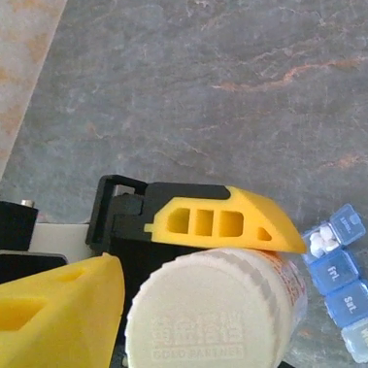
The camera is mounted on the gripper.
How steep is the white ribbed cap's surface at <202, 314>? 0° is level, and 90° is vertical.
23 degrees
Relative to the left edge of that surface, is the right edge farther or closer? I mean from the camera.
Closer
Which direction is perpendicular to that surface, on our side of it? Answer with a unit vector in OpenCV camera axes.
(-0.27, -0.11, -0.96)
